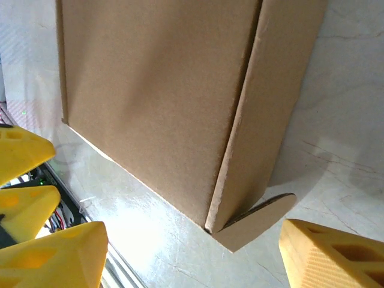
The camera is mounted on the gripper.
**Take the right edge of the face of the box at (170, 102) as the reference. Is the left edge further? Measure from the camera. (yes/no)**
yes

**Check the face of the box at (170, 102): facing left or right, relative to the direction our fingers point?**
left

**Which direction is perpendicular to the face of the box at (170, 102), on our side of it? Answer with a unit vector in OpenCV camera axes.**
[-0.66, 0.17, -0.73]

